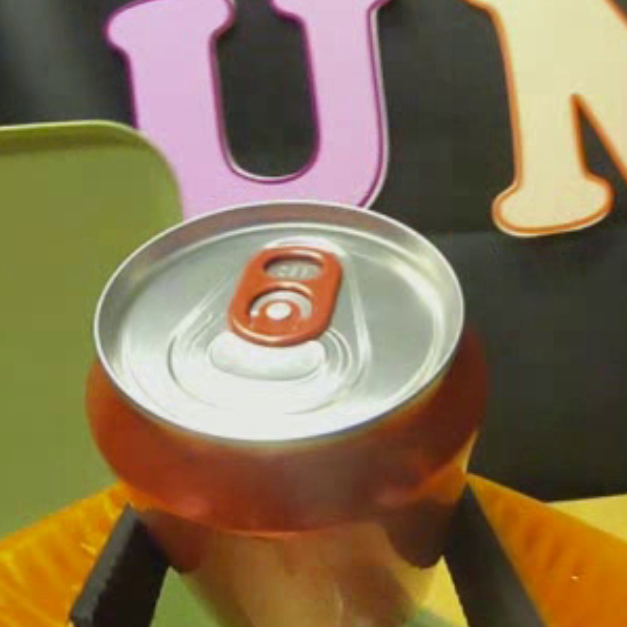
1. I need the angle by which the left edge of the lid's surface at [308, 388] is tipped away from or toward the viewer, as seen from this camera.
5° away
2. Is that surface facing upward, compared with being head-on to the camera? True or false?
true
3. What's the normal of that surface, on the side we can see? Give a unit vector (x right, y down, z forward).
x=-0.07, y=-0.55, z=-0.83
